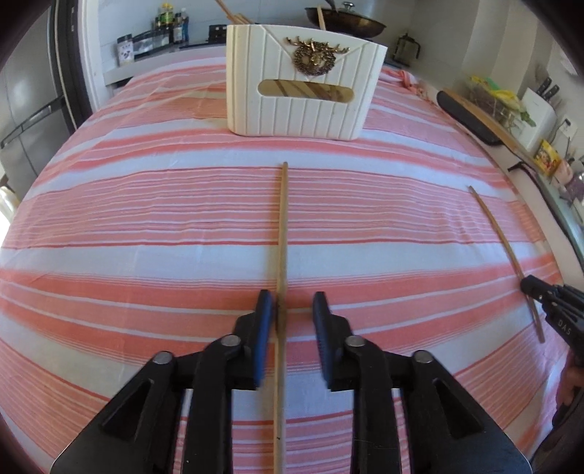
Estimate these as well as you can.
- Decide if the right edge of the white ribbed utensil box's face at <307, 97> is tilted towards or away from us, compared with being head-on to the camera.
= Away from us
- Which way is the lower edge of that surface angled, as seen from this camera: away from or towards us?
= Away from us
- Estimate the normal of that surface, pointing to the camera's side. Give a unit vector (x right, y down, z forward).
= [0.11, 0.82, -0.57]
